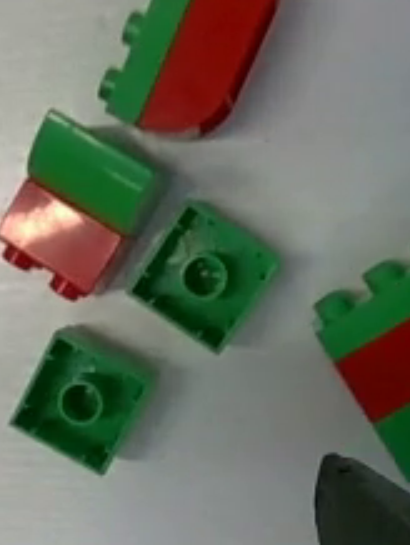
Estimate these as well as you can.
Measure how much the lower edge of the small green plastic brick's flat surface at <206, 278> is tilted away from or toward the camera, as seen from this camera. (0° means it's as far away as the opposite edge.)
Away by 11 degrees.
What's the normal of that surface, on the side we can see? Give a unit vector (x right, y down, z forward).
x=-0.14, y=0.18, z=-0.97
